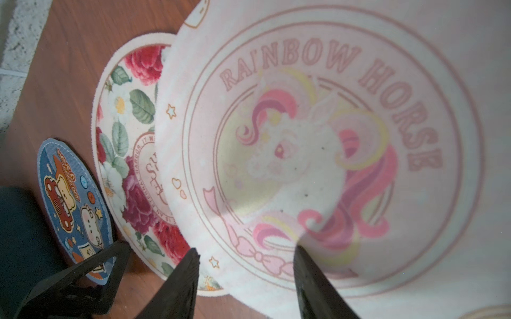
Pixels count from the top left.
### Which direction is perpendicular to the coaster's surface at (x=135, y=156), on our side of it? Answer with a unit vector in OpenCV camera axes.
[-0.39, 0.24, -0.89]

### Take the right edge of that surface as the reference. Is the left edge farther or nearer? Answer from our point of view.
Farther.

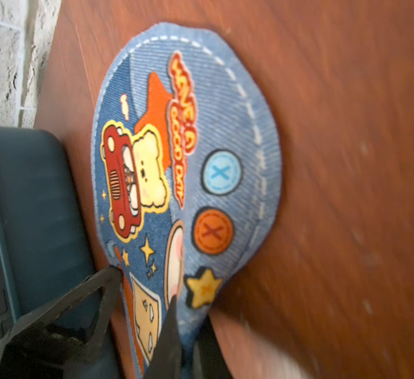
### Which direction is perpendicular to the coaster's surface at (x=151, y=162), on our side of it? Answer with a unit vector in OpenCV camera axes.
[-0.71, 0.17, -0.69]

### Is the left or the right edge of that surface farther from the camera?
Left.

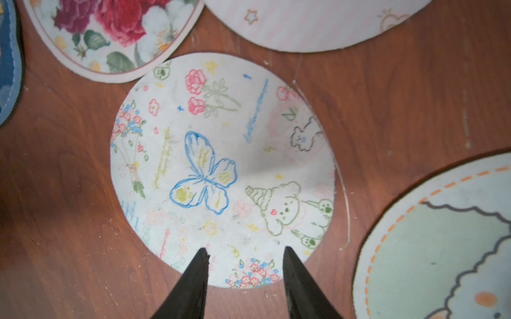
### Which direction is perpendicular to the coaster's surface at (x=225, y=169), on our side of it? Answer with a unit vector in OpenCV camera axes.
[-0.16, 0.19, -0.97]

